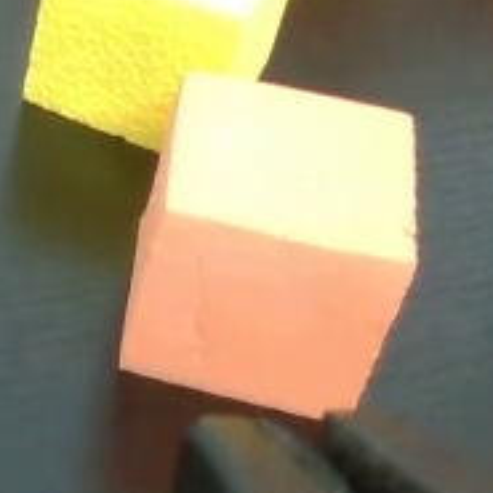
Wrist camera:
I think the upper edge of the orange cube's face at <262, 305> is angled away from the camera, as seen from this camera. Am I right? no
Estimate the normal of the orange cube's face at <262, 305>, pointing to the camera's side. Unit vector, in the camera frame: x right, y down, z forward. x=-0.10, y=0.61, z=-0.79
